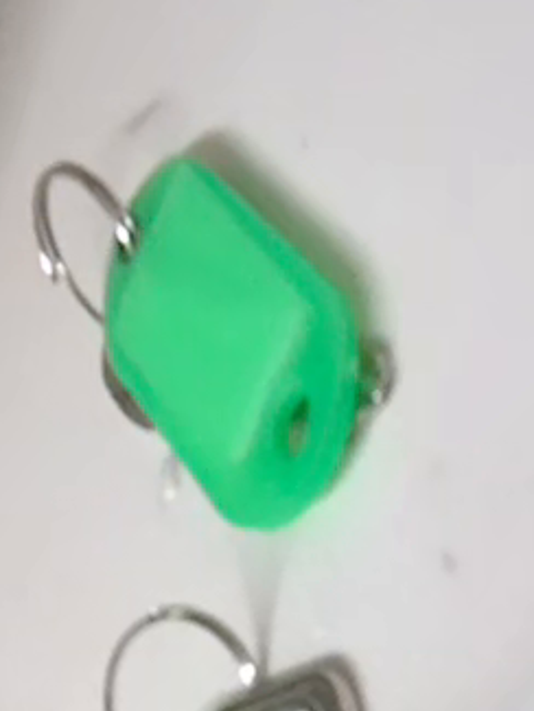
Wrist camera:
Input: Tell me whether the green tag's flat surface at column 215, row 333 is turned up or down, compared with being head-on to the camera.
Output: Up
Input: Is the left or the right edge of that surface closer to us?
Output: Right
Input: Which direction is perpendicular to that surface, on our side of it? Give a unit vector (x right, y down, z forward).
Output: [-0.77, -0.19, -0.61]
